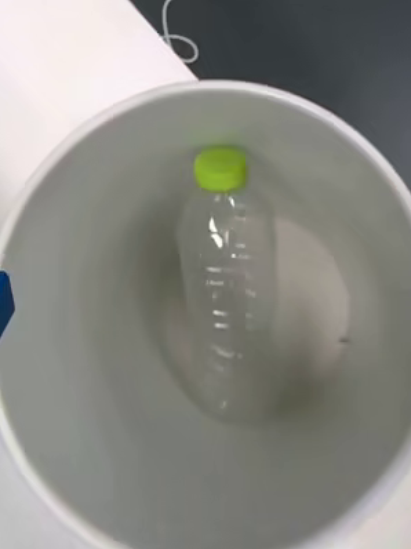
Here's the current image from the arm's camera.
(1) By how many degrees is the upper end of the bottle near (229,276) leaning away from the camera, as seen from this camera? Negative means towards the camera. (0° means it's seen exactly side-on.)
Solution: -30
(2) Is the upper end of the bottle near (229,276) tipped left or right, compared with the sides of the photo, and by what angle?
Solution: Left by 3 degrees
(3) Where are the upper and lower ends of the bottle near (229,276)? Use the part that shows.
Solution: (222,147) and (237,421)
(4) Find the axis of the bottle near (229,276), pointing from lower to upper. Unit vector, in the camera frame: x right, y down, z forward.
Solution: [-0.06, -0.88, -0.47]
